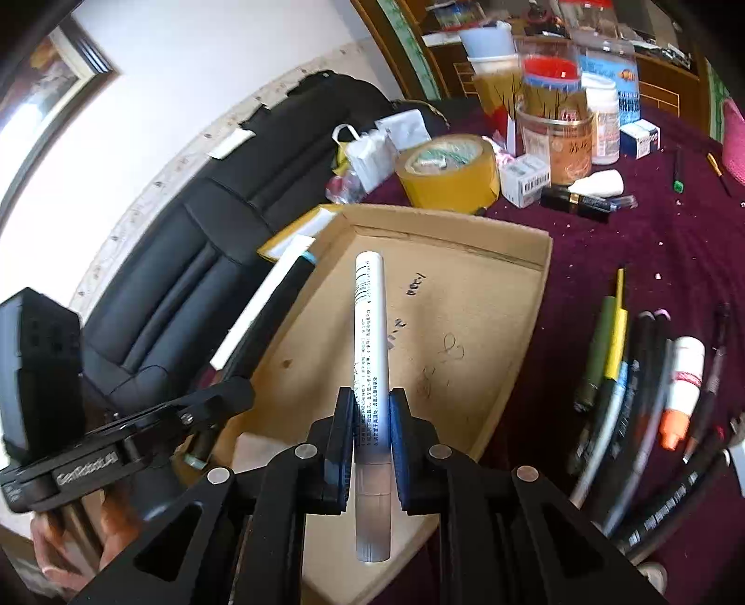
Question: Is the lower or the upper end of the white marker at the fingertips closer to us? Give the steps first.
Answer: Ends: upper (x=368, y=251); lower (x=374, y=561)
Axis, lower to upper (right, down, forward): [-0.02, -0.87, 0.50]
Result: lower

